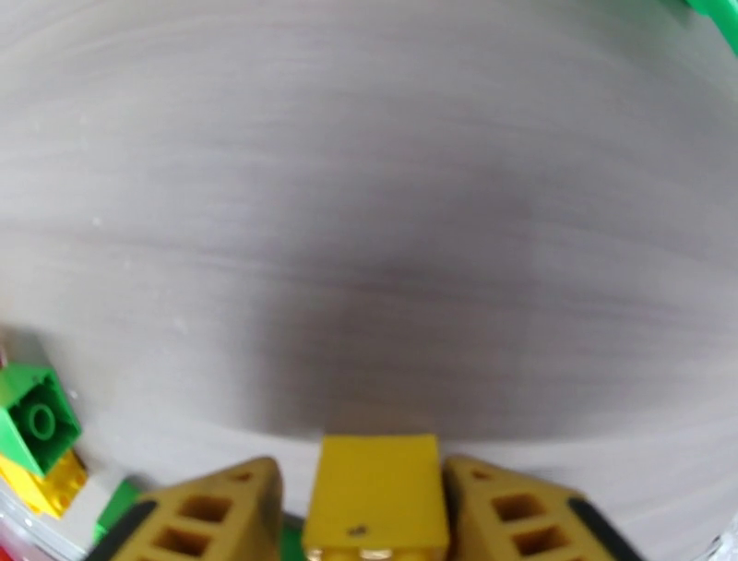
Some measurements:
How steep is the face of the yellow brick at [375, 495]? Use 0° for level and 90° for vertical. 87°.
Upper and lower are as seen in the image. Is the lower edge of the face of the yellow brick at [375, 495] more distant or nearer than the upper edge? Nearer.
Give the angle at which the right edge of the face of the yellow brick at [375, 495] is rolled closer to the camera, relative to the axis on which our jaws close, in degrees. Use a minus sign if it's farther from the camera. 1
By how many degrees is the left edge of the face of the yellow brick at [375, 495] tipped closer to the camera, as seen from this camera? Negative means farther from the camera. -1
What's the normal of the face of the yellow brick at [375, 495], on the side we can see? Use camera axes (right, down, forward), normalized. x=-0.03, y=-0.96, z=-0.27
